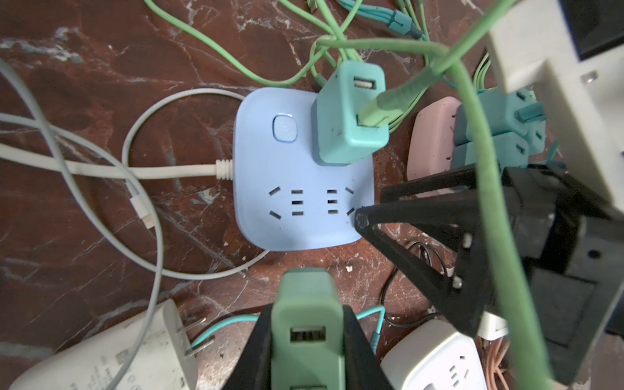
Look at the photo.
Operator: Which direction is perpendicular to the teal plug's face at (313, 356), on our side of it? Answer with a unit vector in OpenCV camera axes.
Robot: x=0.03, y=-0.05, z=-1.00
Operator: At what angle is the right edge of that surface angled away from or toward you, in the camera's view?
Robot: away by 3°
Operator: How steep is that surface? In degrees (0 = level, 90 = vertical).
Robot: 22°
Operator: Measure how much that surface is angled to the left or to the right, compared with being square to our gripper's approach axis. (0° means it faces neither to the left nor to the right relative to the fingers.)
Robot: right by 1°
